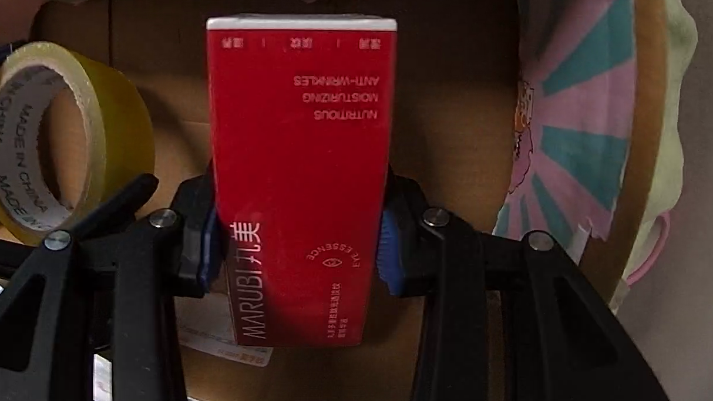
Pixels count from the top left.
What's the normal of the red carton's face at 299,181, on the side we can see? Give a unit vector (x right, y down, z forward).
[0.16, 0.50, -0.85]
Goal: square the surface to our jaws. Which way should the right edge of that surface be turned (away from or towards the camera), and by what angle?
0 degrees.
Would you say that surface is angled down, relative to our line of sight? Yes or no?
Yes.
